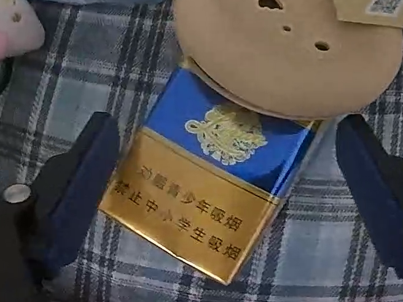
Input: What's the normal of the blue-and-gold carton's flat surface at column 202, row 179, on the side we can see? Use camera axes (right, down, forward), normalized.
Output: (-0.13, -0.14, -0.98)
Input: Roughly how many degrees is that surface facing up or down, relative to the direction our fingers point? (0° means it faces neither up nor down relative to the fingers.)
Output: Up by 43 degrees
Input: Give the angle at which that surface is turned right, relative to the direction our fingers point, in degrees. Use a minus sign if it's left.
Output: -6
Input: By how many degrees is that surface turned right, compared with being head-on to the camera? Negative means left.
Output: -7
